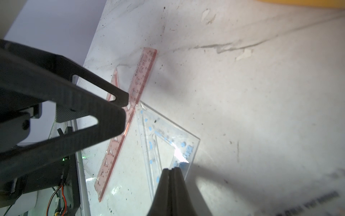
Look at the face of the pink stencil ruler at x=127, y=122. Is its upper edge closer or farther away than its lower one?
farther away
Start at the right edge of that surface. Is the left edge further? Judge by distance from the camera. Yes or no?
yes
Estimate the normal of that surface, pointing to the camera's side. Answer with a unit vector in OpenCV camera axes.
[-0.61, -0.17, -0.77]
